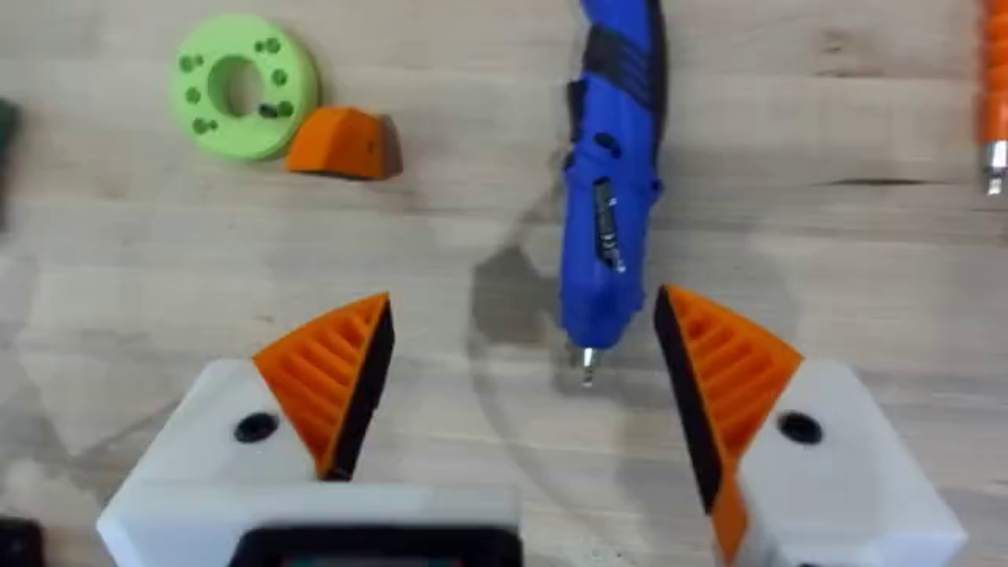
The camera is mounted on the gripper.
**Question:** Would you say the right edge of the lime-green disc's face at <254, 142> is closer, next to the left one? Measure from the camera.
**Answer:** yes

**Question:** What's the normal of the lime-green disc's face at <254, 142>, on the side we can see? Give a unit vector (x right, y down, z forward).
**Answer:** [-0.13, 0.11, -0.99]

